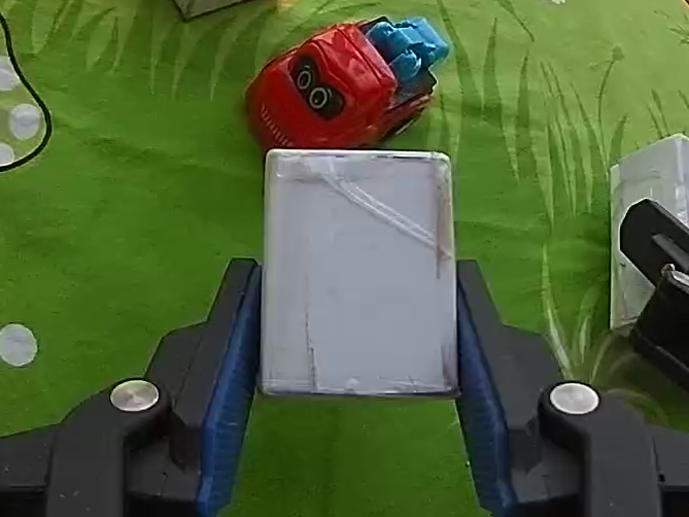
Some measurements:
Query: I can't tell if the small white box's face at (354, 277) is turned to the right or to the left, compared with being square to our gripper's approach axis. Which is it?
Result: To the right
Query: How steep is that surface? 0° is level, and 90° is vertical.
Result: 15°
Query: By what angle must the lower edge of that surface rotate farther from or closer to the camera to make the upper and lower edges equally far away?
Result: Turn it farther from the camera by 9°
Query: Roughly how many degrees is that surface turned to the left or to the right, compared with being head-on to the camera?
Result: To the right by 13°
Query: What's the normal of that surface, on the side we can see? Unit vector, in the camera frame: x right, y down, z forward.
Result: [0.21, -0.18, -0.96]
